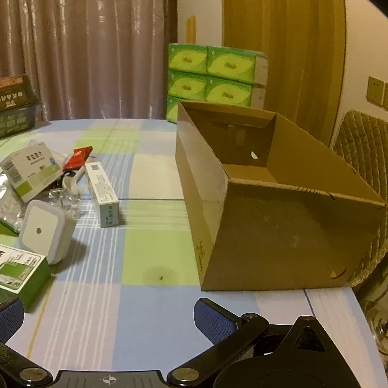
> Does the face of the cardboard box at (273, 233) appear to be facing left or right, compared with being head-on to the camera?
Right.
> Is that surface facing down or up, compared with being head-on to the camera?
Down.
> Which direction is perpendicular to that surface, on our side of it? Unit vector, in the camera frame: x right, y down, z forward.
x=0.14, y=0.51, z=-0.85
